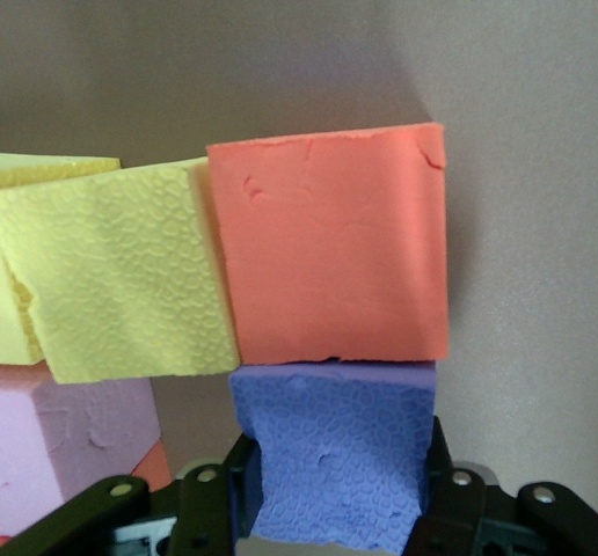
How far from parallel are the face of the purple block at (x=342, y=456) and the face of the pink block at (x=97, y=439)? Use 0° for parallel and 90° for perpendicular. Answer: 87°
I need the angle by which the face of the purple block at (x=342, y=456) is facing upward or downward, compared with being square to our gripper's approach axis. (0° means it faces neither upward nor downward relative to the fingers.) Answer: 12° down
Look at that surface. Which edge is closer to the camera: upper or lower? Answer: upper
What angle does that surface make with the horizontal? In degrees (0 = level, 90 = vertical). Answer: 2°
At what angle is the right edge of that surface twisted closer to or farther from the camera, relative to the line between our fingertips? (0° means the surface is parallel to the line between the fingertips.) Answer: 7° closer
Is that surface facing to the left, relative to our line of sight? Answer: yep
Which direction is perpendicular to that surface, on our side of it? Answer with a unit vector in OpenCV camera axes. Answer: (-0.27, 0.27, -0.92)
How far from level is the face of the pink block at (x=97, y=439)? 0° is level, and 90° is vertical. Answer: 88°
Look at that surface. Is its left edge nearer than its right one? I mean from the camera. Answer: yep
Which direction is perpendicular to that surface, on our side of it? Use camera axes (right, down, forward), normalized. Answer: (0.98, 0.02, -0.22)
